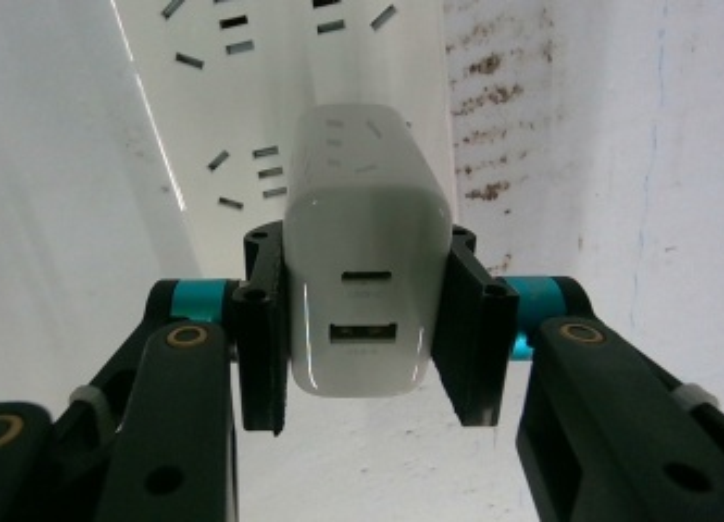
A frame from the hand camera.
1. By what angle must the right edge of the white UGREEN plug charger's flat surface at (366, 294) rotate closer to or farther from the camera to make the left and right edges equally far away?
turn it 9 degrees closer to the camera
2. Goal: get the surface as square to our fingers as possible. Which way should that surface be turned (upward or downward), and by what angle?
turn it 6 degrees up
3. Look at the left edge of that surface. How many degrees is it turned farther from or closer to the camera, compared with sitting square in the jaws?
1 degree closer
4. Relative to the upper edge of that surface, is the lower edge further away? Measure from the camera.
yes
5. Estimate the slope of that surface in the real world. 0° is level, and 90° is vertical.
2 degrees
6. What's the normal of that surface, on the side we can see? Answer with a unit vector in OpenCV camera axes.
(0.13, 0.41, -0.91)
